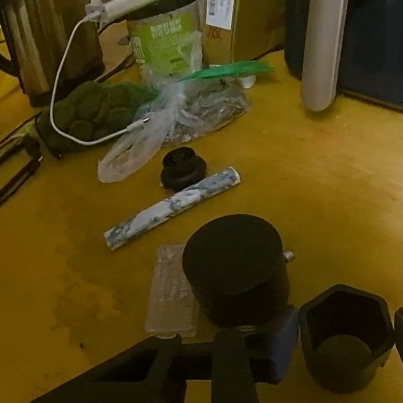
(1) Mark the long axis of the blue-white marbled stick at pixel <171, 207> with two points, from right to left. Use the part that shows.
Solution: <238, 171> and <106, 244>
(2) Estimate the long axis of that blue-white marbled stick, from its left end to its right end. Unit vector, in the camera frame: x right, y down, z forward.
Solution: [0.88, -0.46, 0.15]
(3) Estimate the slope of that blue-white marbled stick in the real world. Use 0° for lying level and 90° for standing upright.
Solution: 1°
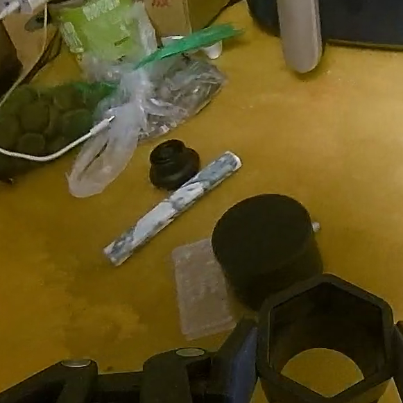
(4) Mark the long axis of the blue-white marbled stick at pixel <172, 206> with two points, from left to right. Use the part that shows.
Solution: <109, 259> and <236, 154>
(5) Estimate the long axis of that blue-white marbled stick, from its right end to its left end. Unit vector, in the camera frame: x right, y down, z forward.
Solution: [-0.75, 0.62, -0.22]
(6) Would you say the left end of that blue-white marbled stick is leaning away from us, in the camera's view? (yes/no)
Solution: no
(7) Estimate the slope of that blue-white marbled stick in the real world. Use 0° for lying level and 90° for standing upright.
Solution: 1°
